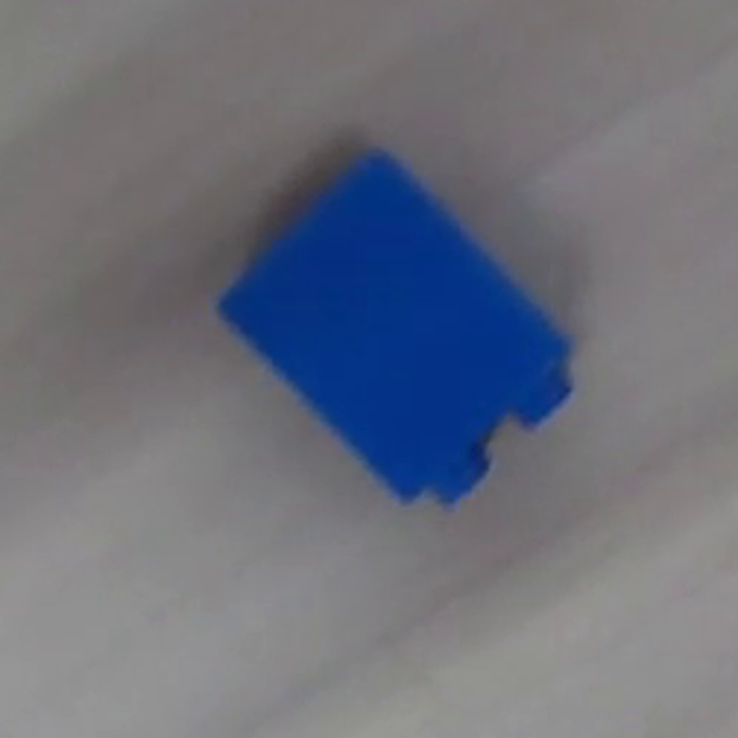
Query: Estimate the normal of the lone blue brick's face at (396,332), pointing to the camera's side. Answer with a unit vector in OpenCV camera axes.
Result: [-0.09, 0.07, -0.99]
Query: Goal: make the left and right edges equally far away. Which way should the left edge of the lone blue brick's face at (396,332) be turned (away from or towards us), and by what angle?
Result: Turn it 4° towards us
